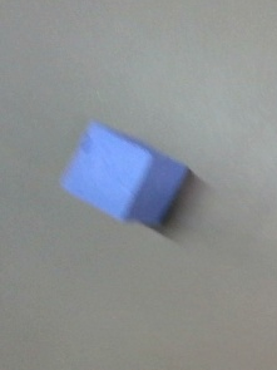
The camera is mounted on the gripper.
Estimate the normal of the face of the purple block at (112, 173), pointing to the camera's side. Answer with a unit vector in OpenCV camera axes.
(-0.50, -0.10, -0.86)
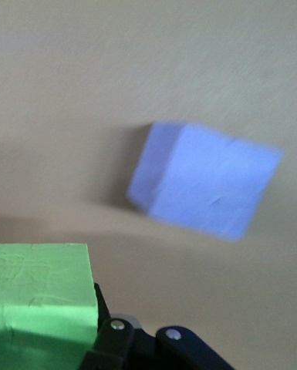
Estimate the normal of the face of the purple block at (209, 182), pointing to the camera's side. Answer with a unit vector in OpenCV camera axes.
(0.28, 0.21, -0.94)
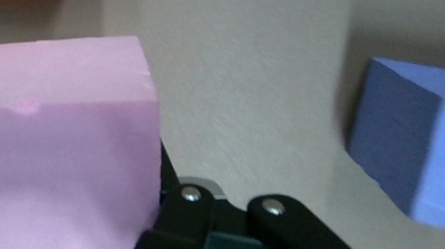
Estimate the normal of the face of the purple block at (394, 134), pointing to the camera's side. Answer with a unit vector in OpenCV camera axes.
(-0.96, -0.12, -0.24)
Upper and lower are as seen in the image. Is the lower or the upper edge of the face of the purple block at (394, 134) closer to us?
the lower edge
